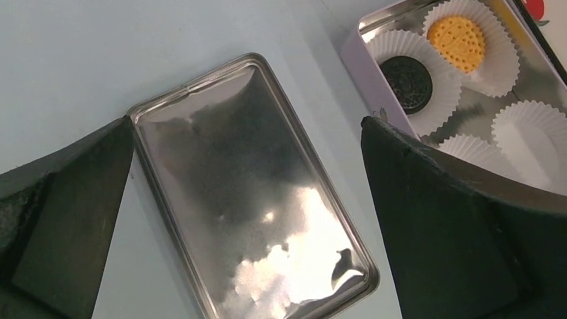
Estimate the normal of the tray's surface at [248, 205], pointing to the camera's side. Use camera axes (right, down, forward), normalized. [0.12, -0.10, -0.99]
